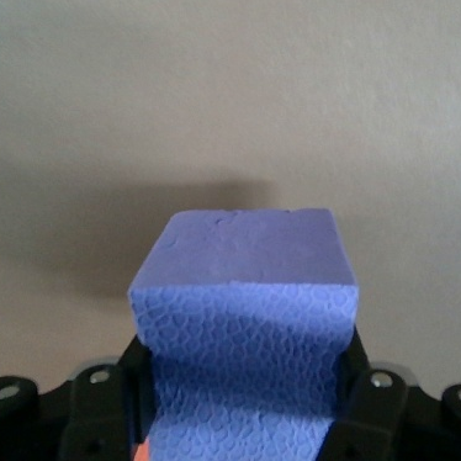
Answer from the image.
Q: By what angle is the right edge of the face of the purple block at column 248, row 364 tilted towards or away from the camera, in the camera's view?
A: 2° towards
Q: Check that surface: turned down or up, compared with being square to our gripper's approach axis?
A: Down
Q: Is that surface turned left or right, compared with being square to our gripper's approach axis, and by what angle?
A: 2° right
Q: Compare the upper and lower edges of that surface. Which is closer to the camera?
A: Upper
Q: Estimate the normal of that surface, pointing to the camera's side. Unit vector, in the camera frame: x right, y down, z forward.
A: (-0.07, 0.37, -0.93)
